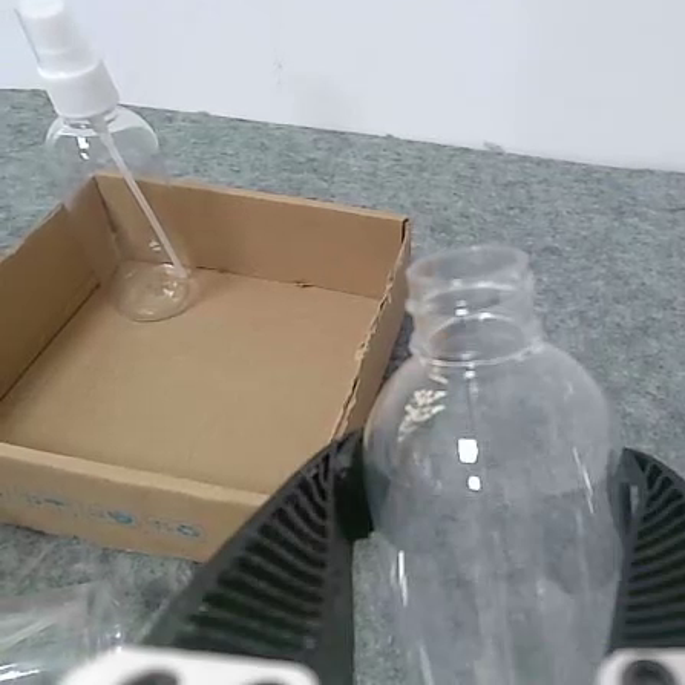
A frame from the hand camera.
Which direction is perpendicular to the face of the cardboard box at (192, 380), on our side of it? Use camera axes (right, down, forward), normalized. (-0.06, -0.68, -0.74)
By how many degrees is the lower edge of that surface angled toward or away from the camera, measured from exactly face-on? Toward the camera by 41 degrees.
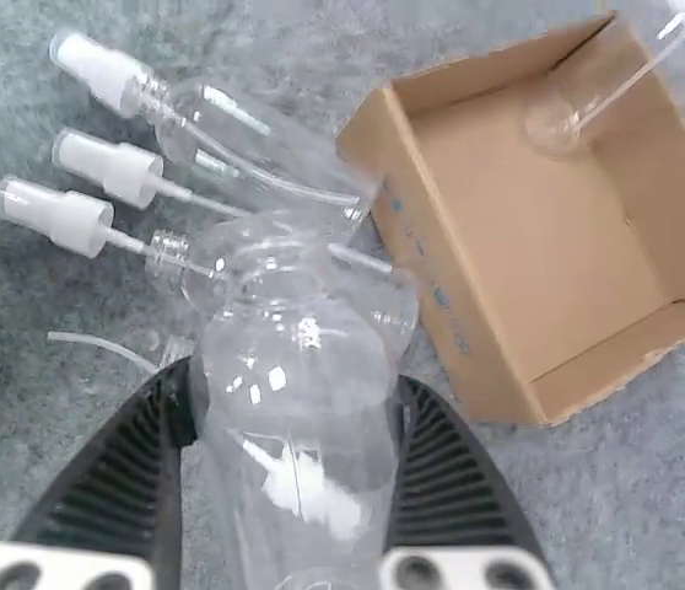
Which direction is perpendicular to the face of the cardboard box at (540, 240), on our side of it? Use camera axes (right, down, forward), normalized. (0.29, -0.25, -0.92)
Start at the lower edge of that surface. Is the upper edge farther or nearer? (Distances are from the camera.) Farther.
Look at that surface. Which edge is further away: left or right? The right edge.
